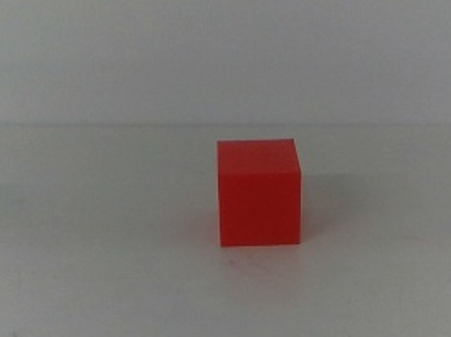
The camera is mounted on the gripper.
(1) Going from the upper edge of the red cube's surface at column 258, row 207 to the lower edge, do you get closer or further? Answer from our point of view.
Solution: Further.
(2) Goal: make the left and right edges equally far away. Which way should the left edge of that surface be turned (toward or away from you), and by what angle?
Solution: Turn it away from me by 5°.
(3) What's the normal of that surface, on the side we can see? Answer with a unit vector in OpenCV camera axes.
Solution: x=0.04, y=0.51, z=-0.86
